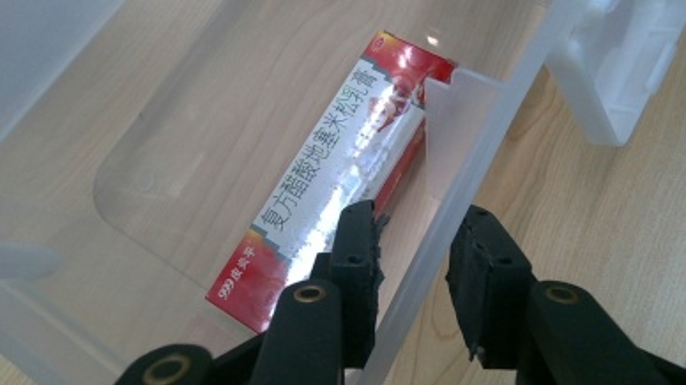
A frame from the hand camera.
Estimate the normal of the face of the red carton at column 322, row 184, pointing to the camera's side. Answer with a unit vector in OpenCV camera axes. x=-0.15, y=-0.25, z=-0.96
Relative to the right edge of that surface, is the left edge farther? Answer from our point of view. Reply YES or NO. YES
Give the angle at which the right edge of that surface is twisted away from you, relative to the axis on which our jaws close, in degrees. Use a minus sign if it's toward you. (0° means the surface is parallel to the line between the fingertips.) -4
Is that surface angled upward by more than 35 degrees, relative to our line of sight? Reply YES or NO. NO
